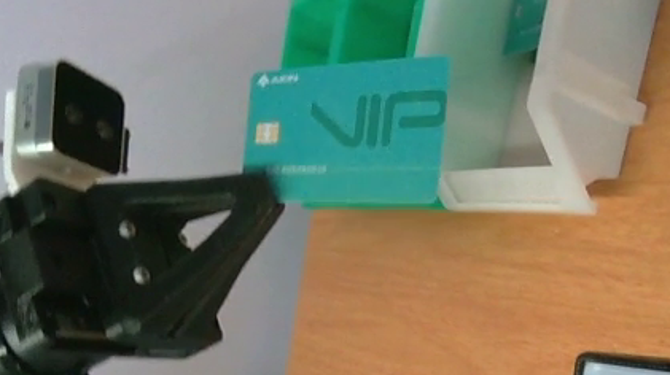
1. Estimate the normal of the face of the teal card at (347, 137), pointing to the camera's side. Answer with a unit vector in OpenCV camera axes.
x=-0.45, y=-0.25, z=-0.86
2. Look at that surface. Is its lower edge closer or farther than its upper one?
closer
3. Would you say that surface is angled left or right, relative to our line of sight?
left
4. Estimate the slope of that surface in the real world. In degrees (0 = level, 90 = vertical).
35°
